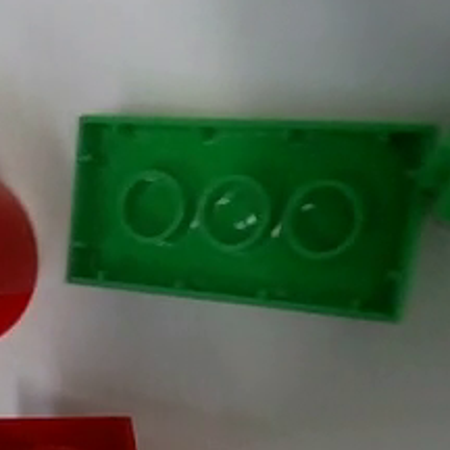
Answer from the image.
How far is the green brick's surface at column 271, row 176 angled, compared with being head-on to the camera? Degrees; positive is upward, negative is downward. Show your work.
Normal (right, down, forward): x=-0.29, y=-0.08, z=-0.95
Result: 8

